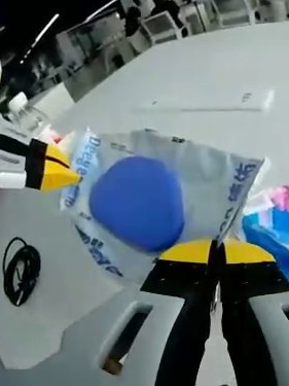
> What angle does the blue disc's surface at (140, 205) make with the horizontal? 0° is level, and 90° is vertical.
18 degrees.
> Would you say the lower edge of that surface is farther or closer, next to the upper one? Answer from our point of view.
Closer.
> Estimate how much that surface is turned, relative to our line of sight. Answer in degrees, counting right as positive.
-42
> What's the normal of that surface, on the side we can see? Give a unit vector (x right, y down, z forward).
[-0.63, -0.32, -0.71]
